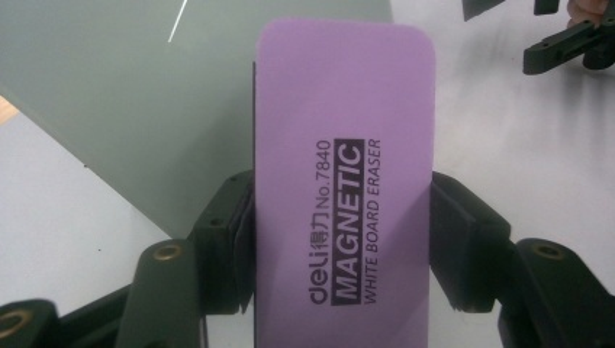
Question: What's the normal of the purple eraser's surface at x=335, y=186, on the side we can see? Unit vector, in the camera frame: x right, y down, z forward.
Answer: [0.10, -0.01, -0.99]

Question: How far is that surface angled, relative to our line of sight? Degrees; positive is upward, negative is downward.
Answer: -2

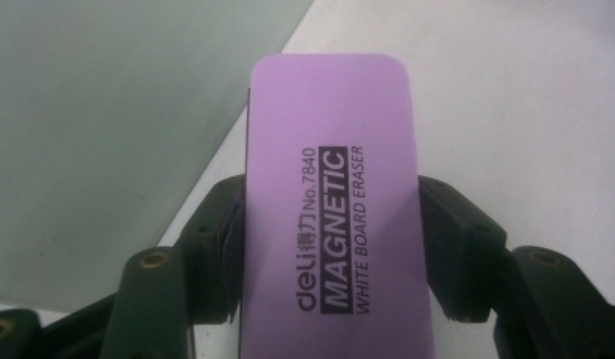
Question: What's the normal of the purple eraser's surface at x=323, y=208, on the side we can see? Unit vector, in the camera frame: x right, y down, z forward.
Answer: [0.06, -0.23, -0.97]

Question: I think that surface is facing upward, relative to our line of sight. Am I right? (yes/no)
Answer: yes

